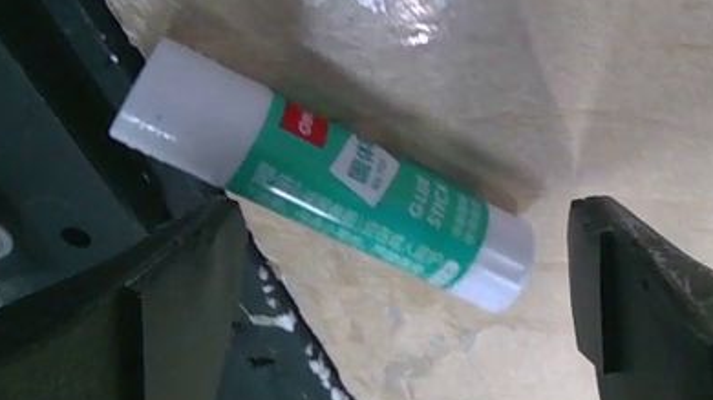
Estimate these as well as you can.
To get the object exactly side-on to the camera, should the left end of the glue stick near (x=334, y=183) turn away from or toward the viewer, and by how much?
turn it 15 degrees away from the viewer
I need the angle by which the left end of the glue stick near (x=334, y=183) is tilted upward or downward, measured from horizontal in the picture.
26 degrees upward
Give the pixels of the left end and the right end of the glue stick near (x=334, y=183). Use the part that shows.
(x=134, y=86) and (x=528, y=276)
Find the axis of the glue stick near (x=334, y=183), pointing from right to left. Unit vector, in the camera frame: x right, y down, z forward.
x=-0.87, y=-0.42, z=-0.27
